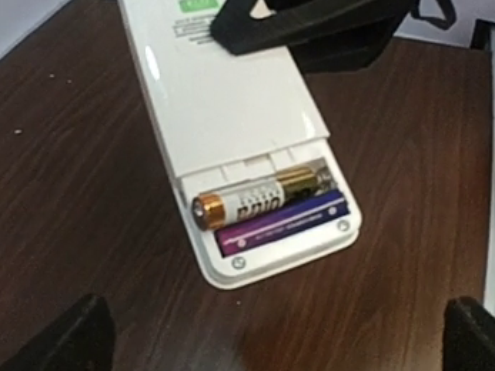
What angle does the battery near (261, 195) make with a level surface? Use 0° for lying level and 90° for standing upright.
14°.
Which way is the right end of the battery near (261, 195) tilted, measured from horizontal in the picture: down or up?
Up.
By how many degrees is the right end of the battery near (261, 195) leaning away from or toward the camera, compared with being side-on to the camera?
27° away from the camera.
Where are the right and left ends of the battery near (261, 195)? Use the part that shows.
(328, 172) and (194, 218)
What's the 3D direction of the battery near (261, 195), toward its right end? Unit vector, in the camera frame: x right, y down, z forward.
(0.86, -0.28, 0.43)
